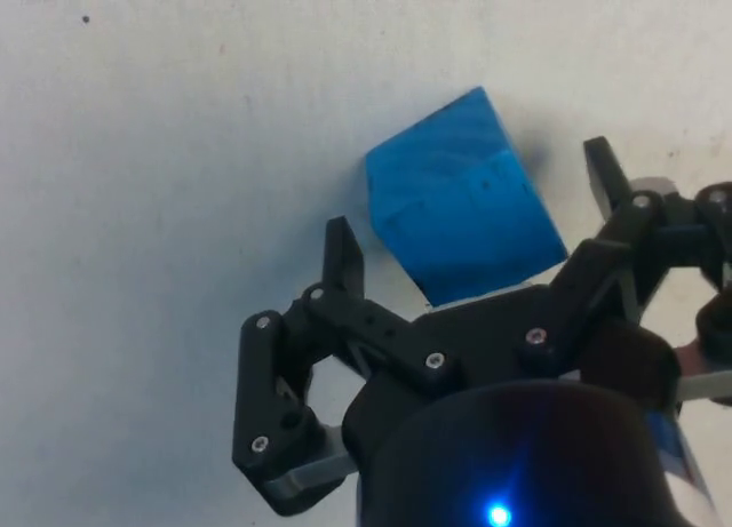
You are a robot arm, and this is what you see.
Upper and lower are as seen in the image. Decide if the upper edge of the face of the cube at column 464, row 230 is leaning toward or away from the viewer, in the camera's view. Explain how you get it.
Normal (right, down, forward): x=0.01, y=0.59, z=-0.80
Result: toward the viewer

